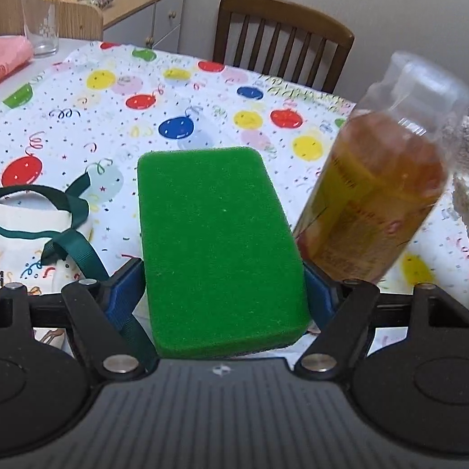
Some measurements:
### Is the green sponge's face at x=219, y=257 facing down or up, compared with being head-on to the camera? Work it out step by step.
Normal (right, down, forward): [0.11, -0.53, -0.84]
Result: up

